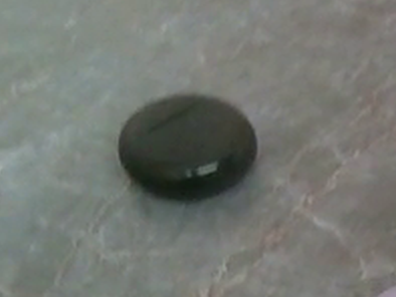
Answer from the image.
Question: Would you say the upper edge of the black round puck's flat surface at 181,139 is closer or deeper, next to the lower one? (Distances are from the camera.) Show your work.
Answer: Normal (right, down, forward): [-0.12, -0.69, -0.72]
Result: deeper

